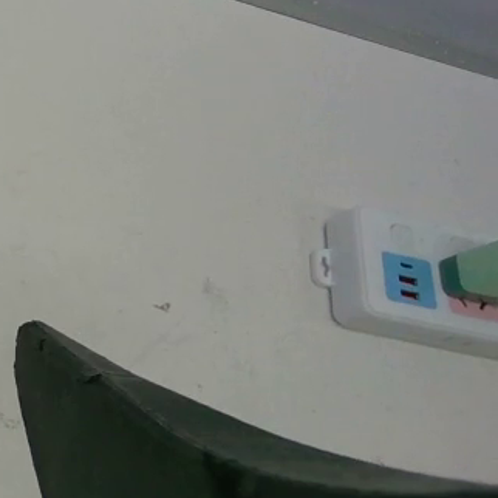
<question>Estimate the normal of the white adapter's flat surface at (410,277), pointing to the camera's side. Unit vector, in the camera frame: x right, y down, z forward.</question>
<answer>x=0.55, y=-0.35, z=-0.76</answer>
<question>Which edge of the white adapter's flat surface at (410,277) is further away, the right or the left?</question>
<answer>The right edge</answer>
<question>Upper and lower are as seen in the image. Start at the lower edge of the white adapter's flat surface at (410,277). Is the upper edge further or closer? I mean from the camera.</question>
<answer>Further</answer>
